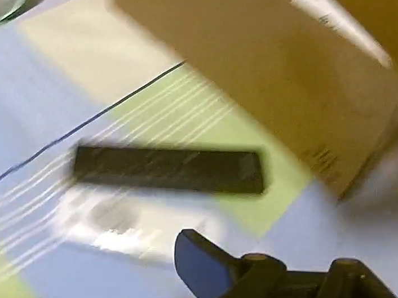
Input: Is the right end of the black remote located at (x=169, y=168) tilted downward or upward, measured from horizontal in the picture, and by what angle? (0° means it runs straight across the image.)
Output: down by 4°
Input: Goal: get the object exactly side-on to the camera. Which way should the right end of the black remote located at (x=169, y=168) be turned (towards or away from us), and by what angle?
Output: turn it towards us by 3°
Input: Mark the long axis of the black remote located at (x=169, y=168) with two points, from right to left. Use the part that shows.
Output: (x=265, y=175) and (x=72, y=161)
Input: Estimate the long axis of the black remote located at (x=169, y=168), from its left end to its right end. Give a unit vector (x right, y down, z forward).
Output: [0.99, 0.07, 0.11]
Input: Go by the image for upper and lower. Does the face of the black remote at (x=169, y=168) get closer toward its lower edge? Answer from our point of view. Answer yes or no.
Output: yes
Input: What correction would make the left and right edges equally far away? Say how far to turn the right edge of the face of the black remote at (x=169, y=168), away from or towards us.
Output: turn it towards us by 5°
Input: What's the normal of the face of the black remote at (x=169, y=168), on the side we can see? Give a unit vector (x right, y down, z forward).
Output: [0.13, -0.61, -0.78]
